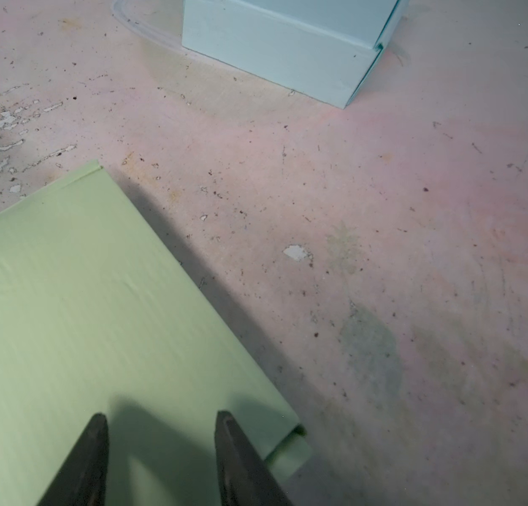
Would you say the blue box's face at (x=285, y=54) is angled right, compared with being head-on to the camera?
No.
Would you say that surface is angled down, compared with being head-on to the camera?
Yes.
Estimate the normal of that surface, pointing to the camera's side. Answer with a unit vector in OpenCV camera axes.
[-0.37, 0.74, -0.57]
